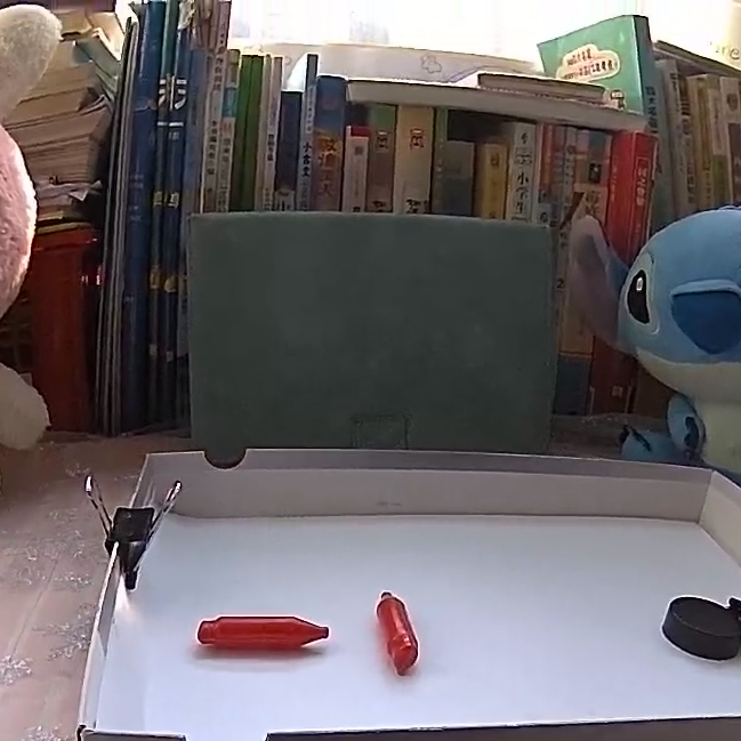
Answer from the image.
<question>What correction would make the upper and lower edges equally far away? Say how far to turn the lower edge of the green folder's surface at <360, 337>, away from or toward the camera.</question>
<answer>Turn it 3° away from the camera</answer>
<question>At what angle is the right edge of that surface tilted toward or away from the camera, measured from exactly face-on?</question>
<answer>10° away</answer>
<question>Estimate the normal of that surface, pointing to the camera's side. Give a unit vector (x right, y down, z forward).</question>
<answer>x=0.19, y=-0.02, z=-0.98</answer>
